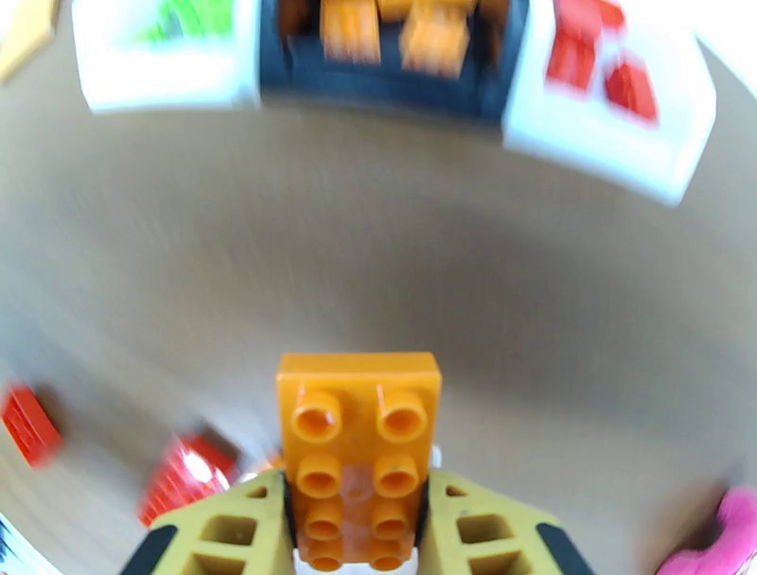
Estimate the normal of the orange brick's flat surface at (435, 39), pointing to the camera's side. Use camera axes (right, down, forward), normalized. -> x=-0.02, y=-0.05, z=-1.00
